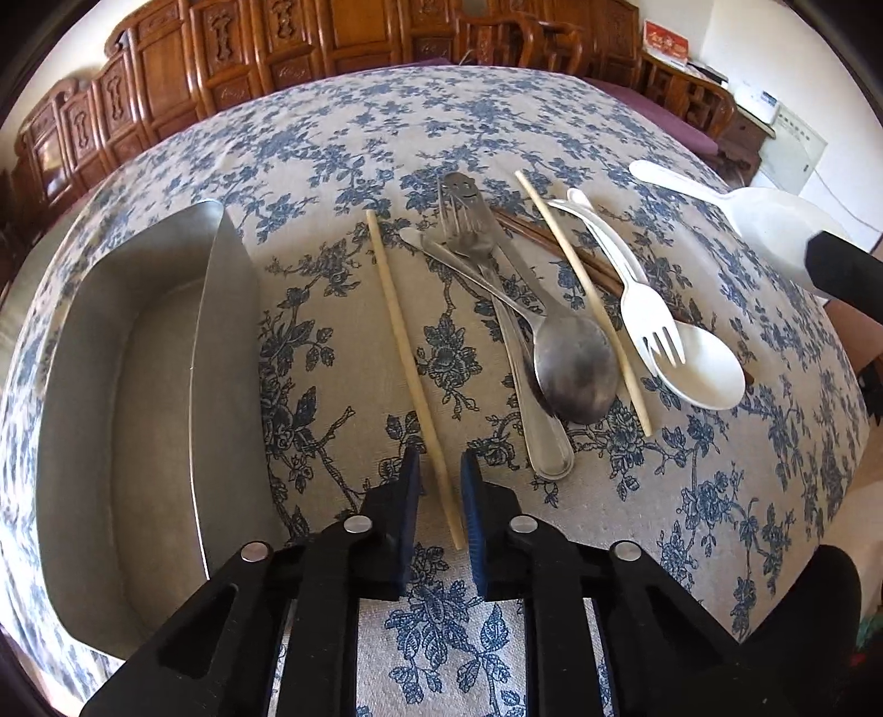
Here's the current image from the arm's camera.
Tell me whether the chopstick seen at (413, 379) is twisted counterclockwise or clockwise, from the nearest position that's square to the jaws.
CCW
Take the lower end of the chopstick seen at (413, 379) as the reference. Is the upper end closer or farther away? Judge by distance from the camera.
farther away
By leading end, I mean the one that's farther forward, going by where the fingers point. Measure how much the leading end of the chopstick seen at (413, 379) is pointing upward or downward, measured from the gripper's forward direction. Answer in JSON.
{"direction": "up", "degrees": 49}
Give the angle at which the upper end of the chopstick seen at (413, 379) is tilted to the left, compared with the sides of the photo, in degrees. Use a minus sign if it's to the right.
16
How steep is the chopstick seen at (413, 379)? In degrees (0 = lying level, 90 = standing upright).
1°
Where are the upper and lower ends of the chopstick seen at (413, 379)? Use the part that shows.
(368, 209) and (463, 548)
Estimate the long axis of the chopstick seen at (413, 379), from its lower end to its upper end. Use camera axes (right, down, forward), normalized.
(-0.28, -0.85, 0.45)
